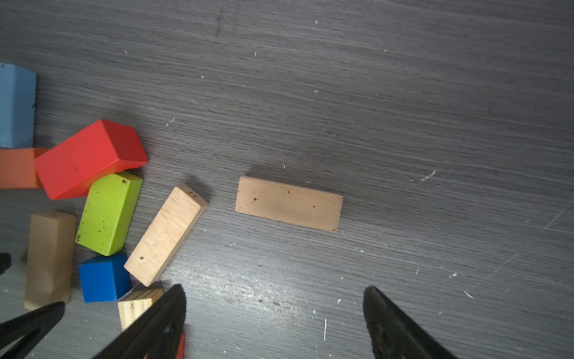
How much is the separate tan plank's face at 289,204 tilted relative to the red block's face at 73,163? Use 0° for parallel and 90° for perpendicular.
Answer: 3°
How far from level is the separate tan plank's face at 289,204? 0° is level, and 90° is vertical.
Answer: 0°
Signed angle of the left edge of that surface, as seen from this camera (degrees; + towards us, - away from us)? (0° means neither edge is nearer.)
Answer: -2
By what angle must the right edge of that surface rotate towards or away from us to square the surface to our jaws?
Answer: turn it 6° away from us
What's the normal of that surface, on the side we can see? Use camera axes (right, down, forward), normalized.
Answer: (-0.05, 0.06, -1.00)
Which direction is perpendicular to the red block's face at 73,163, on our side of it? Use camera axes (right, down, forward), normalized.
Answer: (-0.03, 0.11, -0.99)
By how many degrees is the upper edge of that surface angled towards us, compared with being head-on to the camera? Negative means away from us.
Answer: 5
